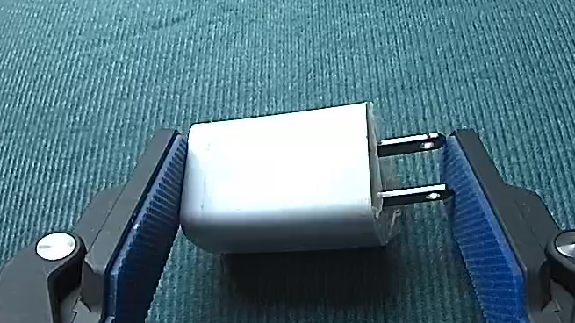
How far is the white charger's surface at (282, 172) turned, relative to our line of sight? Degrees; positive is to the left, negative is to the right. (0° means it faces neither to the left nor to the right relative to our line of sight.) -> 16
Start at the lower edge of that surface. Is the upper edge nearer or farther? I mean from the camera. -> Farther
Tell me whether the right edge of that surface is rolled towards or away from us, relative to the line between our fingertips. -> Towards us
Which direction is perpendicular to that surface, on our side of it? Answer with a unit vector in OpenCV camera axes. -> x=-0.26, y=-0.33, z=-0.91
